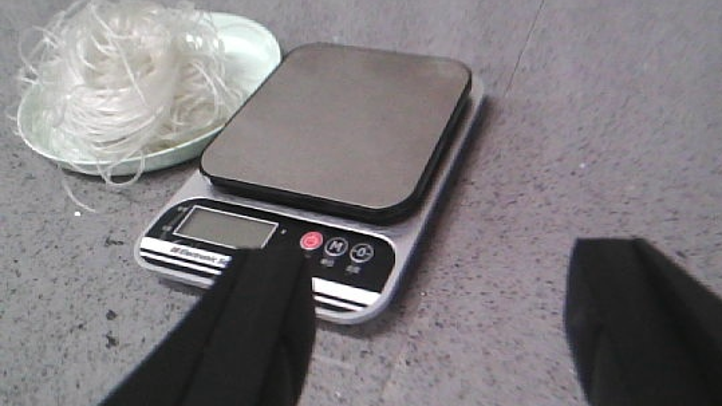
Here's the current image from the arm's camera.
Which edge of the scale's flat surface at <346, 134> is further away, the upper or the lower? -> upper
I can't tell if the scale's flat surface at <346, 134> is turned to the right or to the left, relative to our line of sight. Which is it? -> left
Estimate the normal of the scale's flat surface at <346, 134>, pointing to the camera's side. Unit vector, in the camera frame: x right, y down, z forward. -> [-0.14, -0.68, -0.72]
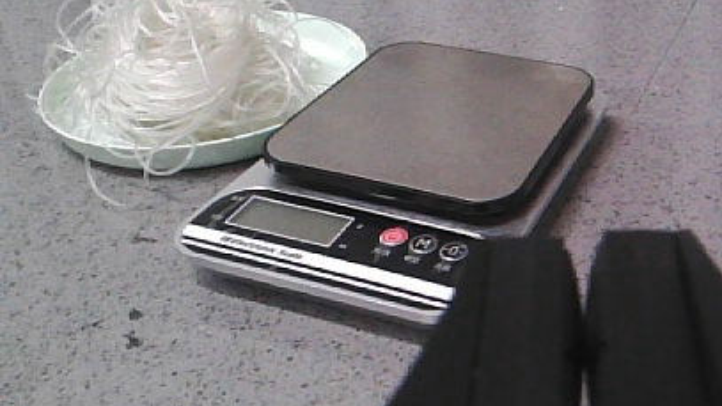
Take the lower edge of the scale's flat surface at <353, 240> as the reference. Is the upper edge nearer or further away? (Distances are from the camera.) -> further away
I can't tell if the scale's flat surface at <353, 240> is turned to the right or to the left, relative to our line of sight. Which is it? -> left
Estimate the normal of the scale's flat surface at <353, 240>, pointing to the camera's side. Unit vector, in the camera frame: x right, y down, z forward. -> [-0.16, -0.76, -0.63]
